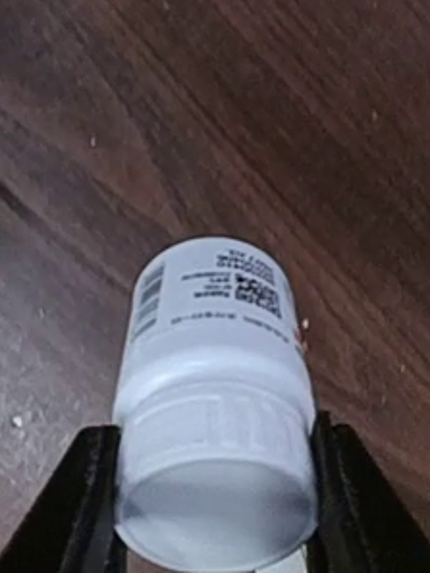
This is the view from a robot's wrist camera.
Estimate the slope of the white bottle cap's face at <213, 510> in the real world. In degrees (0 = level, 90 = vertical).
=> 10°.
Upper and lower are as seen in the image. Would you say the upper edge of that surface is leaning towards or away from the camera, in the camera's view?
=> Towards.
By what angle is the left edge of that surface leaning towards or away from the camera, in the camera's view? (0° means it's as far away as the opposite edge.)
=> 0°.
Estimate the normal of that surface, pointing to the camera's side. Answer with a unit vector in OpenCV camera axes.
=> (0.01, 0.39, -0.92)
